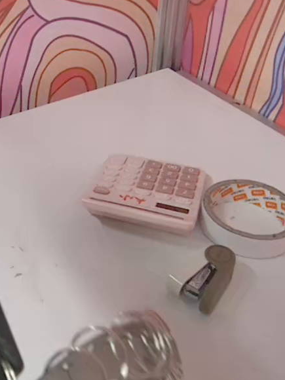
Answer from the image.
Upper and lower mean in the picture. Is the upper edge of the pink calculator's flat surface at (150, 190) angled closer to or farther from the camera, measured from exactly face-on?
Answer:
Farther from the camera
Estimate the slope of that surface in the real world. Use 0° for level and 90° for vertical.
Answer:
7 degrees
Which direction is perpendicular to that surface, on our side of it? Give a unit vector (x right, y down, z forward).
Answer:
[0.11, -0.85, -0.52]
